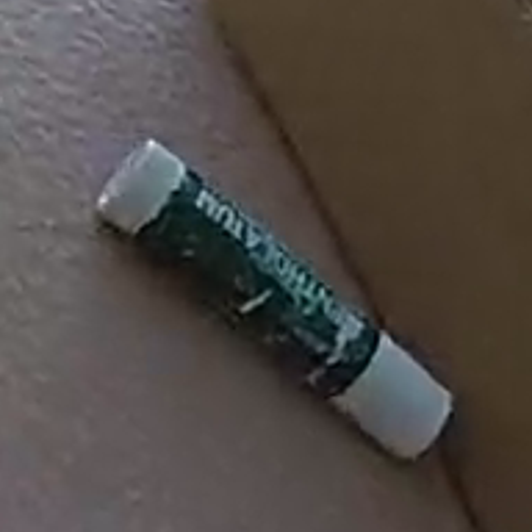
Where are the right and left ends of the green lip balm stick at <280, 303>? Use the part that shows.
<439, 443> and <116, 169>
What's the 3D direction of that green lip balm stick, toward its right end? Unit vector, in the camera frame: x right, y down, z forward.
x=0.75, y=0.61, z=0.26
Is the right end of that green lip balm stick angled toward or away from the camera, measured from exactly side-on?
away
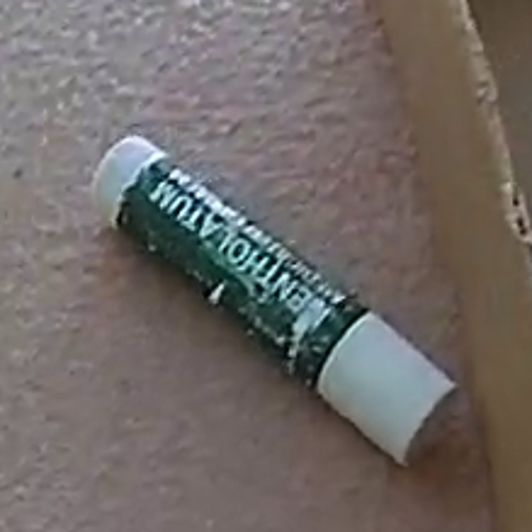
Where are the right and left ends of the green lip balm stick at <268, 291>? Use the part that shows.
<429, 428> and <99, 163>
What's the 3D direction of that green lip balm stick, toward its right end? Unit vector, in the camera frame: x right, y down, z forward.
x=0.76, y=0.55, z=-0.33
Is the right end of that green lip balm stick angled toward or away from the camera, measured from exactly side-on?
toward
